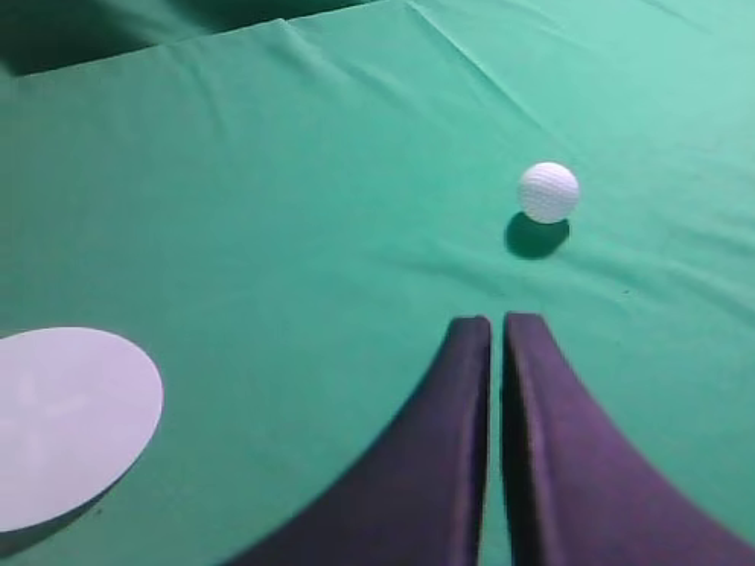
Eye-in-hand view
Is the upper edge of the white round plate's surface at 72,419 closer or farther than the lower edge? farther
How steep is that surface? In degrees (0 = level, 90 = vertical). 5 deg
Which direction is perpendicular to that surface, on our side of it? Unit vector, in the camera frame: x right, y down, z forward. (-0.01, -0.71, -0.70)
